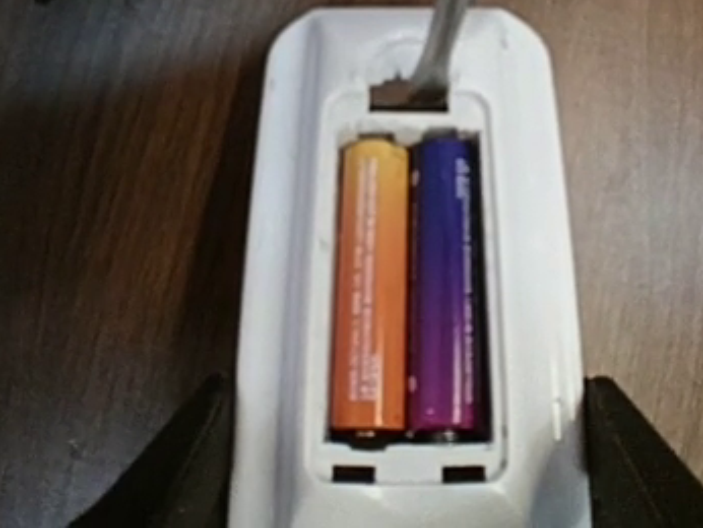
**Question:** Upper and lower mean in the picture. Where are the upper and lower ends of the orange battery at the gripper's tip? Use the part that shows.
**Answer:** (378, 138) and (365, 436)

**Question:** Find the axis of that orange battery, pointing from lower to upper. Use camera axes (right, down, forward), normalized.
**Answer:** (0.06, -0.95, 0.31)

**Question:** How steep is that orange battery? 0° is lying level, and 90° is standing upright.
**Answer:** 20 deg.

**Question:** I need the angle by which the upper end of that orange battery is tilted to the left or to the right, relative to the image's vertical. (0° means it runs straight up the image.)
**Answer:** Right by 3 deg.

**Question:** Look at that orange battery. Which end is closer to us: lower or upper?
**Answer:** Lower.

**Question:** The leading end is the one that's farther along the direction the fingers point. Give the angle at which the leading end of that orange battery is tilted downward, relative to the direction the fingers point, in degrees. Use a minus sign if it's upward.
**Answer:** -31

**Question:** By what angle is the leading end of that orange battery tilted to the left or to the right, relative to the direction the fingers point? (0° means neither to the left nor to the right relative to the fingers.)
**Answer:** Right by 1 deg.

